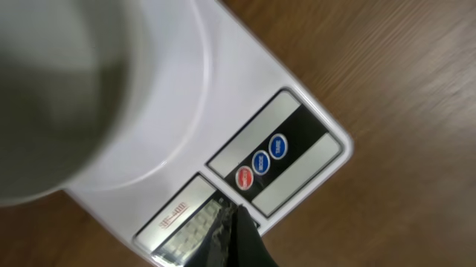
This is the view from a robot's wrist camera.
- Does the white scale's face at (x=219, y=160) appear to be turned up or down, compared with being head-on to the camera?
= down
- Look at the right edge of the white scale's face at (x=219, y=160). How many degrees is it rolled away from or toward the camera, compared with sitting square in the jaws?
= 0°
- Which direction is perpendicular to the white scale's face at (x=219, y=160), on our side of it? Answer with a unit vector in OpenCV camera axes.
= (0.00, 0.21, -0.98)
